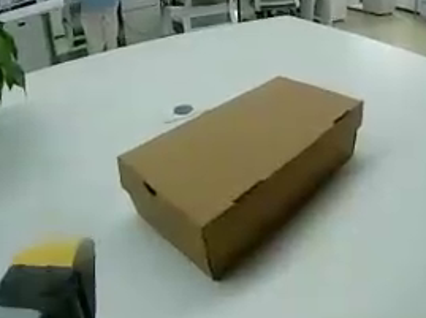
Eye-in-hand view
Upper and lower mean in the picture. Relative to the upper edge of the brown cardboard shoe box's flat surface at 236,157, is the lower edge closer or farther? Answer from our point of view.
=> Closer
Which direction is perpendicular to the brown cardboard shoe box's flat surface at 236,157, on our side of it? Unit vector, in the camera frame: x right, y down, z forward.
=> [-0.11, -0.80, -0.59]
